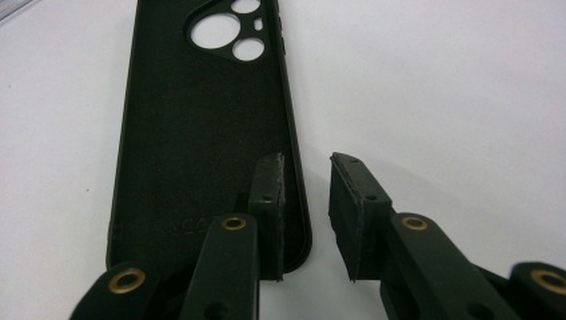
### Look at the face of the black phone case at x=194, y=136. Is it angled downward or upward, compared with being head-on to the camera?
upward

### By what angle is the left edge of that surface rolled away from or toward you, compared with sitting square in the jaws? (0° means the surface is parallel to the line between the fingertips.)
away from me by 3 degrees

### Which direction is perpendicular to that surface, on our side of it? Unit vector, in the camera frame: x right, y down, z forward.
x=-0.05, y=-0.41, z=-0.91

